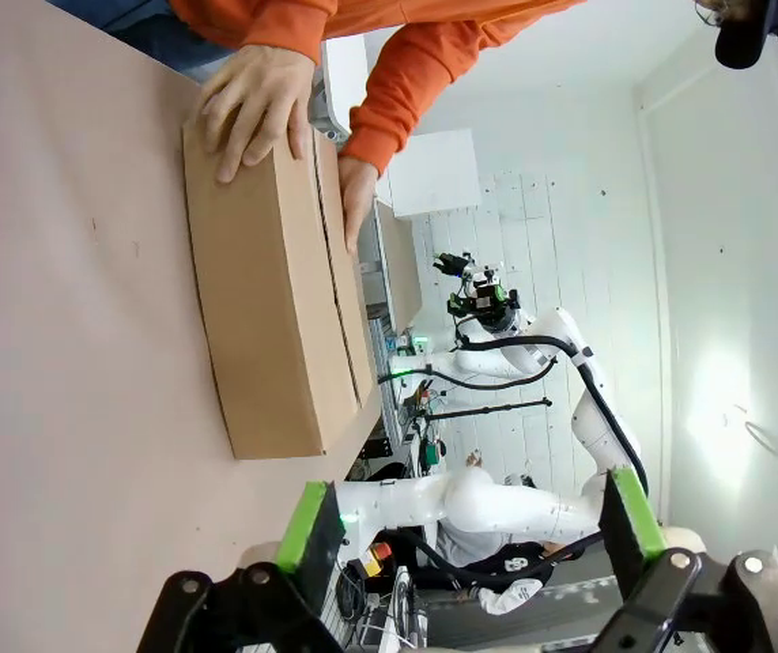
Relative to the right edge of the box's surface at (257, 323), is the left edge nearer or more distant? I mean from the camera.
more distant

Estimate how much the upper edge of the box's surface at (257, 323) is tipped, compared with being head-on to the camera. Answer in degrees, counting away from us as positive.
-11

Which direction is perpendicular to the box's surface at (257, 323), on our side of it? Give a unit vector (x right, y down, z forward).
x=-0.16, y=0.17, z=-0.97

